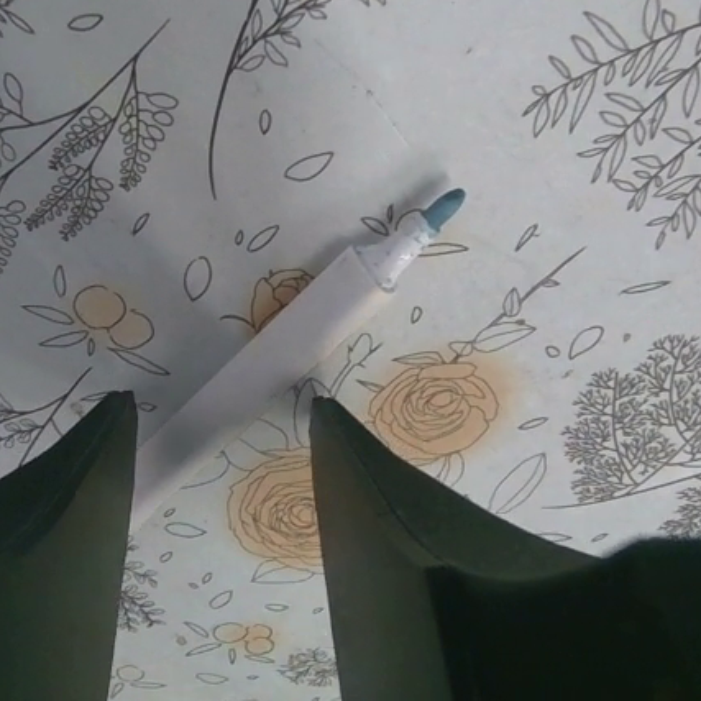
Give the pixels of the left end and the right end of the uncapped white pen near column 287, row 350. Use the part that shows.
column 112, row 507 and column 463, row 190
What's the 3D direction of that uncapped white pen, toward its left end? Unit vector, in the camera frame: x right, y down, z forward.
(-0.70, 0.61, 0.38)
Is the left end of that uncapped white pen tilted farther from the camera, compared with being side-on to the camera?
Yes
